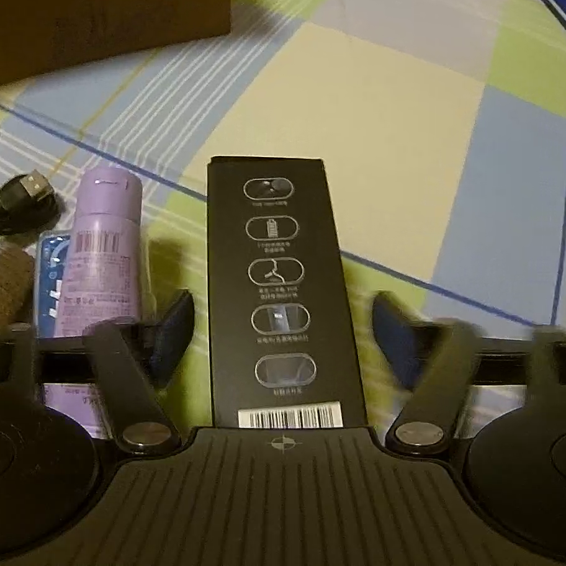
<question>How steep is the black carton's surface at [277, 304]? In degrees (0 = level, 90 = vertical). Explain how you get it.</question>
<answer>Normal (right, down, forward): x=0.05, y=-0.43, z=-0.90
Up: x=0.05, y=-0.38, z=-0.92
Result: 3°</answer>
